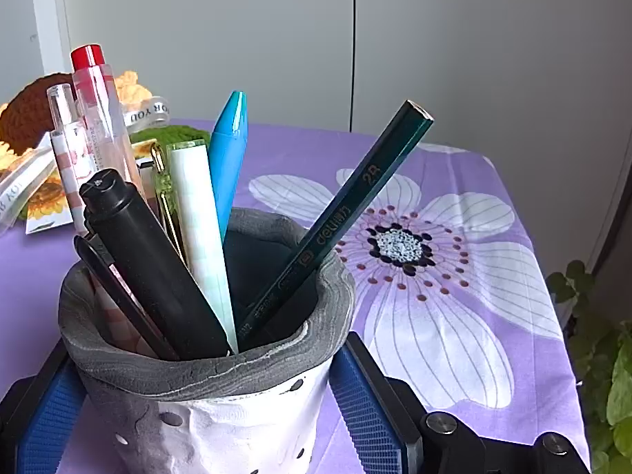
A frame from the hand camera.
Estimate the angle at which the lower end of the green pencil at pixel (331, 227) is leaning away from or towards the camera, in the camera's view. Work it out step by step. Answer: Ends: lower (234, 343); upper (421, 107)
Axis, upper to lower (right, down, forward): x=-0.56, y=0.70, z=0.44
Result: 27° away from the camera
